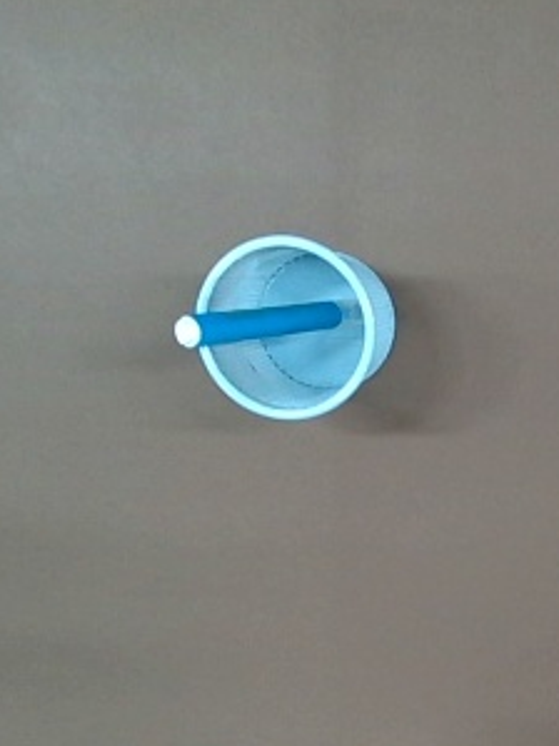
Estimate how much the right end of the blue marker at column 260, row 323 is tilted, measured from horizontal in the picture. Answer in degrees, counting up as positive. 7
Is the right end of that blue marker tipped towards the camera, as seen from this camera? No.
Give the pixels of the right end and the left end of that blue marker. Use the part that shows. column 343, row 313 and column 175, row 334
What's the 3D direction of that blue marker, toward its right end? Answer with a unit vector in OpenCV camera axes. (0.78, -0.15, 0.60)
